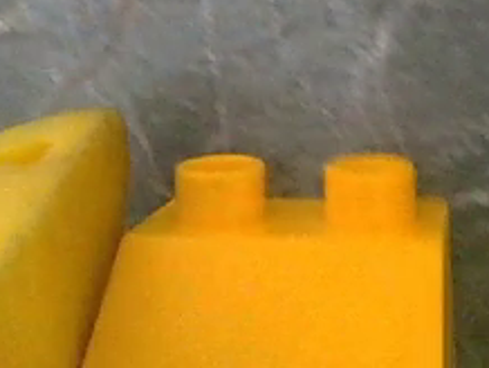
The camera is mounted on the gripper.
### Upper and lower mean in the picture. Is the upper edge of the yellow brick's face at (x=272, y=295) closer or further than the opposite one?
Further.

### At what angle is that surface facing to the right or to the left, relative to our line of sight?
0°.

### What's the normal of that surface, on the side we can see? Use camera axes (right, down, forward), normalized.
x=-0.02, y=-0.45, z=-0.89

